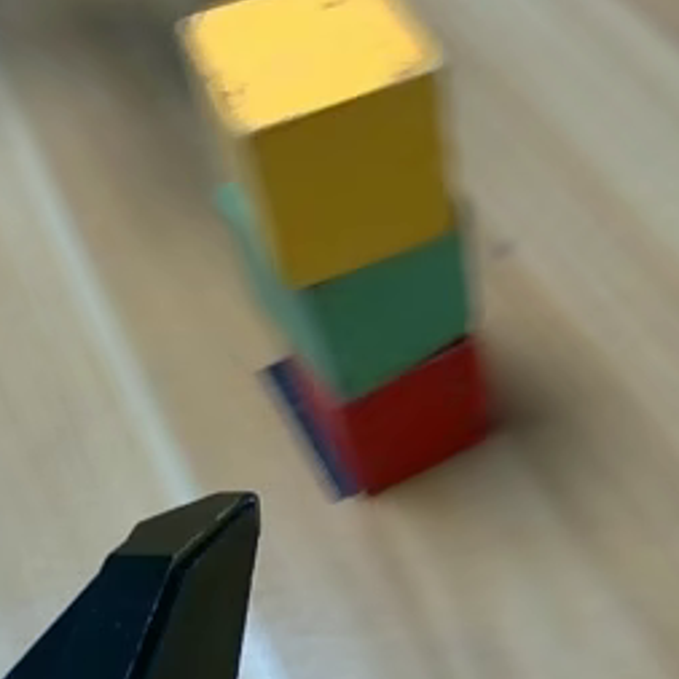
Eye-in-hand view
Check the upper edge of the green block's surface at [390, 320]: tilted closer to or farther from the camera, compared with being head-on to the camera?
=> closer
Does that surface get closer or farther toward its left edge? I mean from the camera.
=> closer
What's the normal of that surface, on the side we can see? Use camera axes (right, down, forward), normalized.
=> (0.51, 0.54, -0.67)
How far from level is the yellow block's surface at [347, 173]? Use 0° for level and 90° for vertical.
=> 86 degrees
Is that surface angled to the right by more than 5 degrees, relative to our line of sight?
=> yes
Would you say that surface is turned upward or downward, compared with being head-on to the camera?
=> down
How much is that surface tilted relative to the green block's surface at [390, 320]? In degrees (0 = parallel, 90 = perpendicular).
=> 10 degrees
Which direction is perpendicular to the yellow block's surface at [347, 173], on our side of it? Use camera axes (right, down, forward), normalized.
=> (0.36, 0.60, -0.72)
